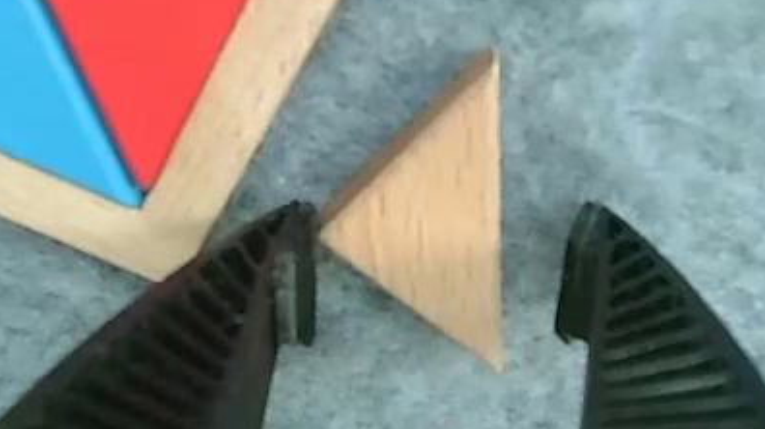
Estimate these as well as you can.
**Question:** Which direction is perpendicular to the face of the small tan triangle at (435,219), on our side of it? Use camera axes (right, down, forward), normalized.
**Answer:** [-0.08, 0.51, -0.86]

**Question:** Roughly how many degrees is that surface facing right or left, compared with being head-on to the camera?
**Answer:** Left by 2 degrees.

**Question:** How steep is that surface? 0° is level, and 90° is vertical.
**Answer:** 5 degrees.

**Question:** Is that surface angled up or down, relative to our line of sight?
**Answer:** Down.

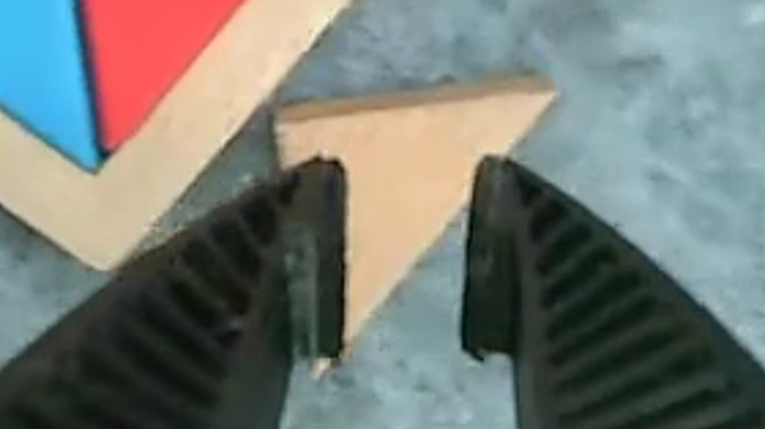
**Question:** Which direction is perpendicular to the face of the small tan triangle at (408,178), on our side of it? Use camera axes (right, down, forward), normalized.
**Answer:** [0.02, 0.47, -0.88]

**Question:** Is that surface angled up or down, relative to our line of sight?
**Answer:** Down.

